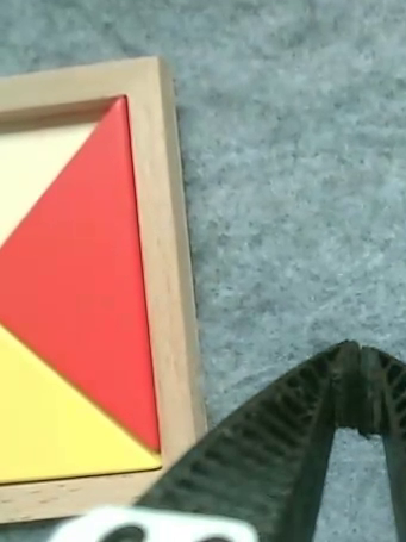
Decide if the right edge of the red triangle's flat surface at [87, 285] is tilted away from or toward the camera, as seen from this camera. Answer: Toward the camera
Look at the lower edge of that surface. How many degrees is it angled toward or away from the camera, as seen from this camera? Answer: 2° toward the camera
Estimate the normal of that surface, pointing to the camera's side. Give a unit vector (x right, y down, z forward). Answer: x=-0.39, y=-0.05, z=-0.92
